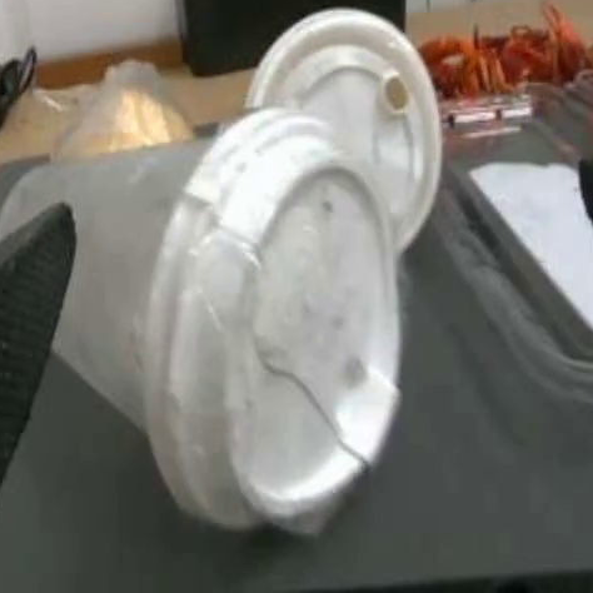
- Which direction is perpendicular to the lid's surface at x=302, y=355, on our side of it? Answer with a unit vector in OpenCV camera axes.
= (0.70, 0.18, -0.69)
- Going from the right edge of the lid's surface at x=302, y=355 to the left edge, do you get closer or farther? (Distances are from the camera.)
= closer
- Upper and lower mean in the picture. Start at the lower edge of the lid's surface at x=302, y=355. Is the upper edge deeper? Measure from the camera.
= no
